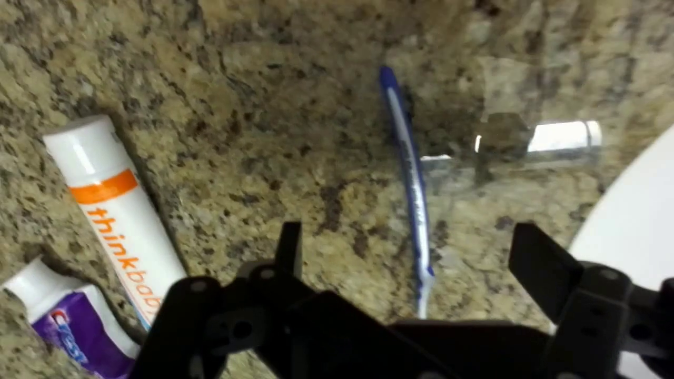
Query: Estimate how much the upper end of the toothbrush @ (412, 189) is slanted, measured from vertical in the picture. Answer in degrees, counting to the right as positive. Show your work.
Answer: Ends: upper (391, 64); lower (434, 317)
Result: -10
